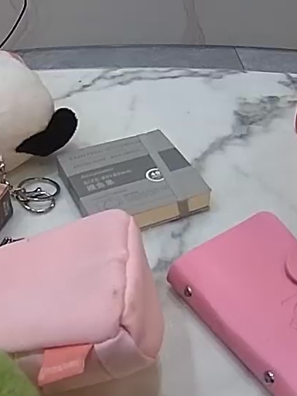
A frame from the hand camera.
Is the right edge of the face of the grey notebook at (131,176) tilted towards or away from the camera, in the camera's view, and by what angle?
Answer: 2 deg towards the camera
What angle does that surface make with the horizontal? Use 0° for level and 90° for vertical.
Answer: 2 deg
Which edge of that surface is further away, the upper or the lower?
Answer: The upper edge
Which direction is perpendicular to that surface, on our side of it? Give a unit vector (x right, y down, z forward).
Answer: x=0.00, y=-0.76, z=-0.65
